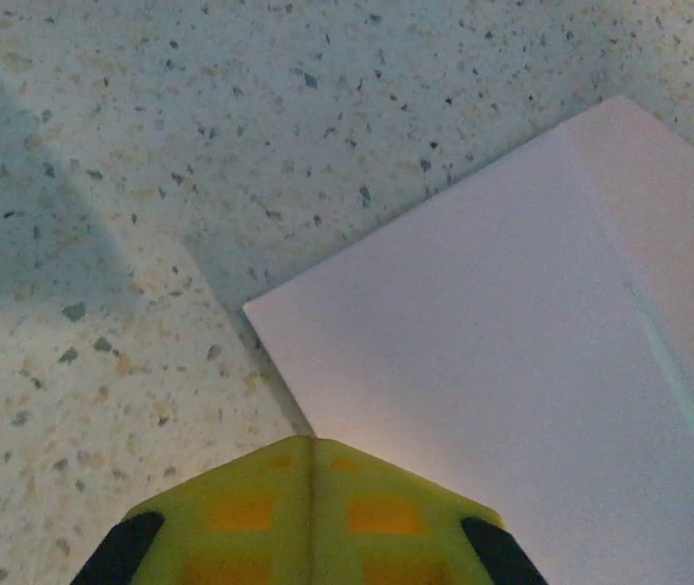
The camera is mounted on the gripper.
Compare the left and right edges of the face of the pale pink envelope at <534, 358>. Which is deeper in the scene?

the right edge

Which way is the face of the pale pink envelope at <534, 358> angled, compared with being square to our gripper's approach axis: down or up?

up

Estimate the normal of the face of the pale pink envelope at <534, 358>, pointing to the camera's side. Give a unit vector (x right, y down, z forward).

x=0.37, y=-0.12, z=-0.92

